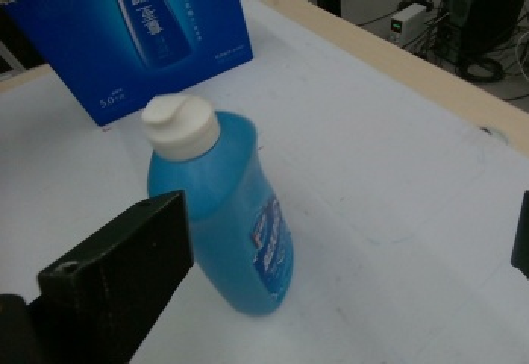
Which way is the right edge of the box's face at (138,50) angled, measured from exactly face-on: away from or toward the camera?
Away from the camera.

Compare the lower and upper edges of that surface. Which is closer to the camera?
The upper edge.

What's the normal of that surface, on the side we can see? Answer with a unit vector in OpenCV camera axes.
(0.49, 0.62, -0.62)

